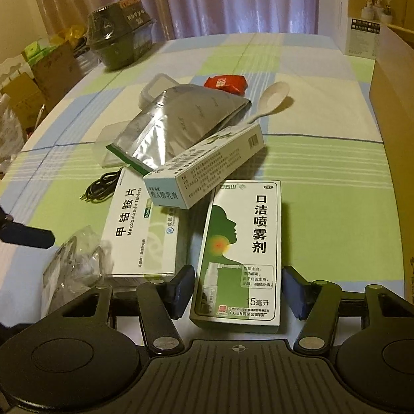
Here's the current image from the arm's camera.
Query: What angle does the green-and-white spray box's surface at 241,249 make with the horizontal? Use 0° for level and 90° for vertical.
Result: 1°
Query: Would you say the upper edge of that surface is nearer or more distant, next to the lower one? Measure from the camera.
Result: more distant
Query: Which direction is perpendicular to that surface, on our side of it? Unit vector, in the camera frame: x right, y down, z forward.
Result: x=-0.18, y=-0.59, z=-0.78
